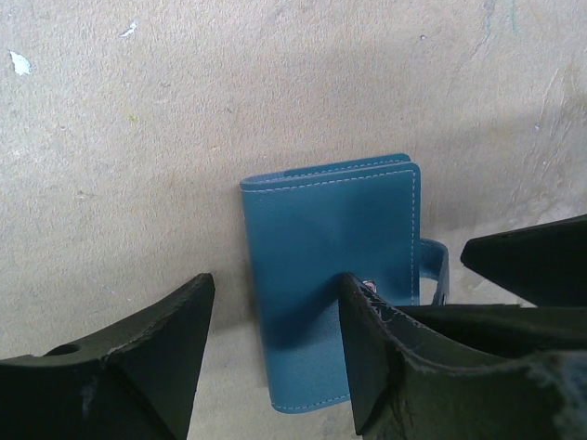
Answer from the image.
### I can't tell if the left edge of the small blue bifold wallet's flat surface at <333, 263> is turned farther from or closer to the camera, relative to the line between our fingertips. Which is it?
Closer.

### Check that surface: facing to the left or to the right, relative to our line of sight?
Right.

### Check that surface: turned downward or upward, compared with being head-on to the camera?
Down.

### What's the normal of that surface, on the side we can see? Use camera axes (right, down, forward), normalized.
x=0.25, y=0.23, z=-0.94

